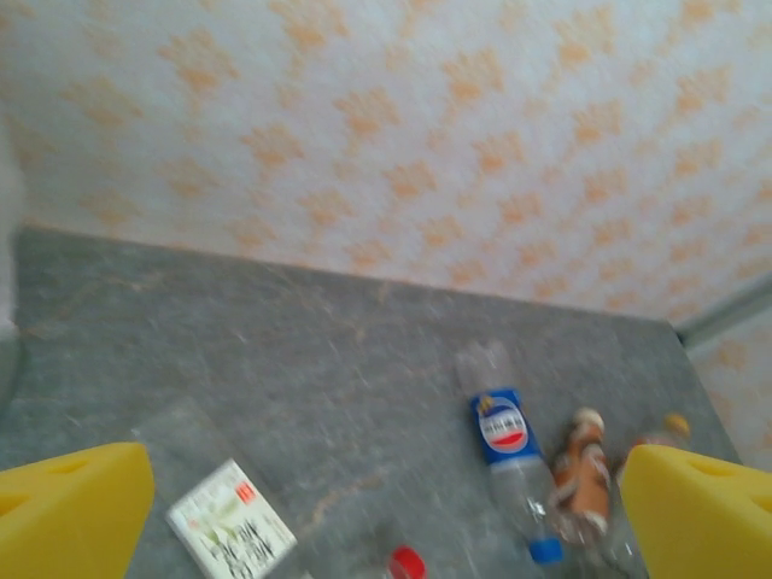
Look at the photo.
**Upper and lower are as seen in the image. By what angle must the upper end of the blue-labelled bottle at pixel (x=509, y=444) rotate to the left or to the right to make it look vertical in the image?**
turn it right by 17°

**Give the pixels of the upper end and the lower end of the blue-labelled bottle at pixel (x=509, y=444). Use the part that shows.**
(x=478, y=341) and (x=546, y=564)

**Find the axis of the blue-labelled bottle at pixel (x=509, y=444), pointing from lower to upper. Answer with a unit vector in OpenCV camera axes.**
[-0.20, -0.87, 0.45]

